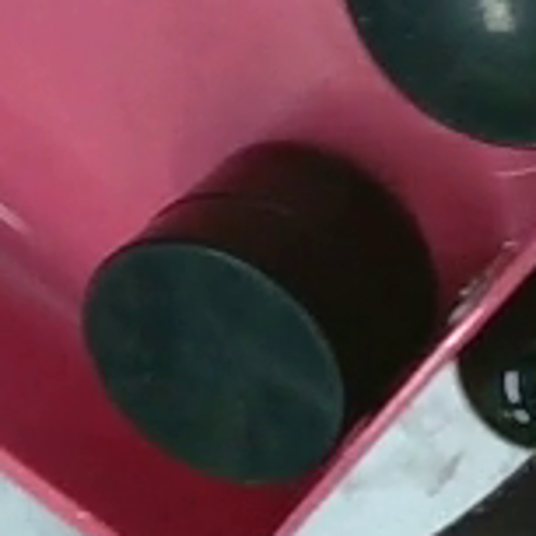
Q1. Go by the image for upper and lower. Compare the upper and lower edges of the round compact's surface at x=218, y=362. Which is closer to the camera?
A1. upper

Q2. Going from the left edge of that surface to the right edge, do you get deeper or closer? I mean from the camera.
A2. closer

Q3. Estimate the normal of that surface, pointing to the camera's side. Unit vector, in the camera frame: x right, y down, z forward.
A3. (-0.54, 0.43, -0.72)

